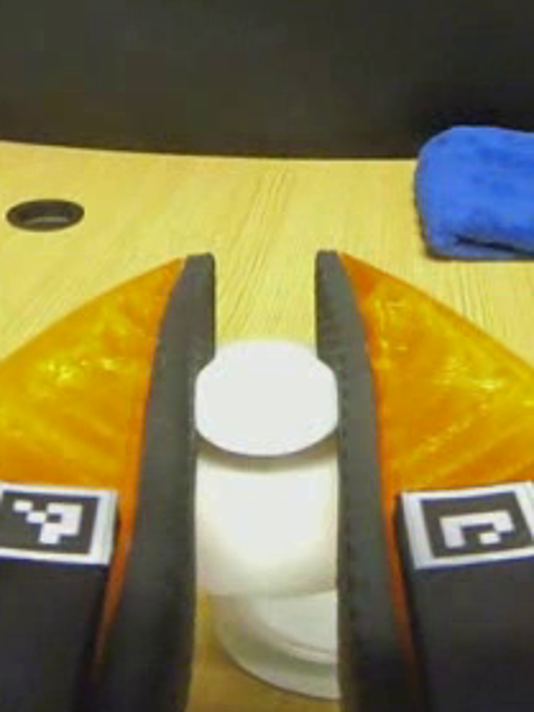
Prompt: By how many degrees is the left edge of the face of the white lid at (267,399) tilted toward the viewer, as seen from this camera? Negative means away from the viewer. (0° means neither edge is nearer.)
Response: -2

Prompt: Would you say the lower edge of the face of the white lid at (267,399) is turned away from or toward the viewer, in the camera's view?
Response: Toward.

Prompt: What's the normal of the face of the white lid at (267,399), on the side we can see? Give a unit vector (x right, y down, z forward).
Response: x=-0.03, y=-0.68, z=-0.74

